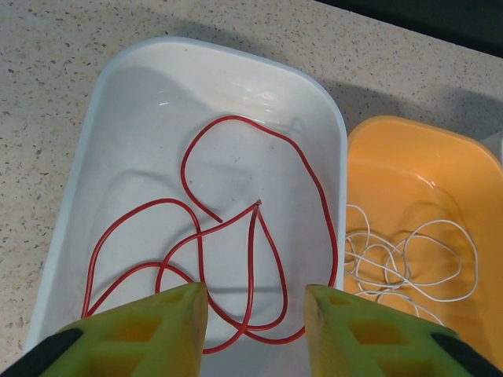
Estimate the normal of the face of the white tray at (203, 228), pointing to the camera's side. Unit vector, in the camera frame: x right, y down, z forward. (0.27, -0.22, -0.94)
